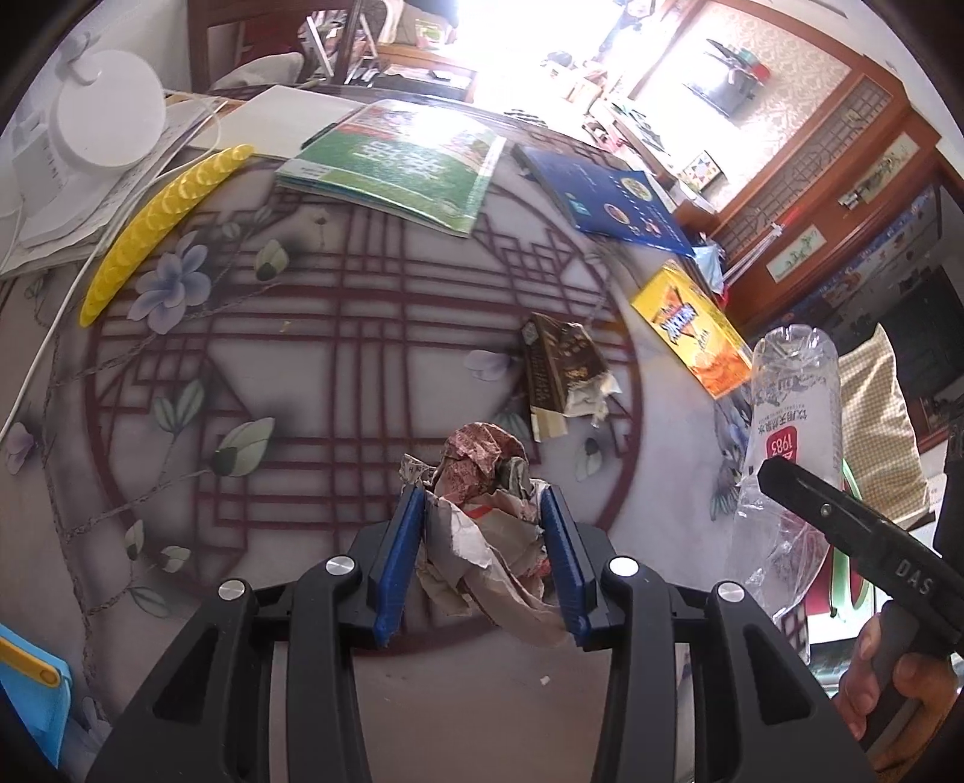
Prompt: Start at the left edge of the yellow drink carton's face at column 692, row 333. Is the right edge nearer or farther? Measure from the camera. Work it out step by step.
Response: Normal (right, down, forward): x=-0.60, y=0.55, z=-0.58
Result: nearer

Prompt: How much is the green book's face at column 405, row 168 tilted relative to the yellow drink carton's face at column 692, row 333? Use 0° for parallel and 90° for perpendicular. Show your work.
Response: Normal (right, down, forward): x=0.38, y=-0.42, z=-0.82
Other normal: x=-0.60, y=0.55, z=-0.58
Result: 89°

